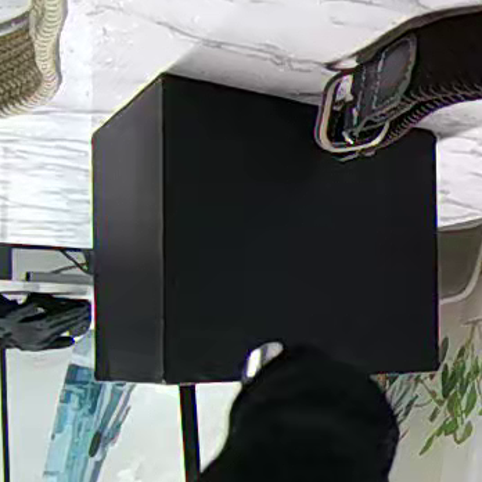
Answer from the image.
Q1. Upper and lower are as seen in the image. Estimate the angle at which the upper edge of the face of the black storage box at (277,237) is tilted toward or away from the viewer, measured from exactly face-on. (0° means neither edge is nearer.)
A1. 5° away

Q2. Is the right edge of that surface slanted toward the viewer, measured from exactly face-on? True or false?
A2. false

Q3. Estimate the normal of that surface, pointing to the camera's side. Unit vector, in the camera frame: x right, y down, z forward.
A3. (0.33, -0.08, -0.94)

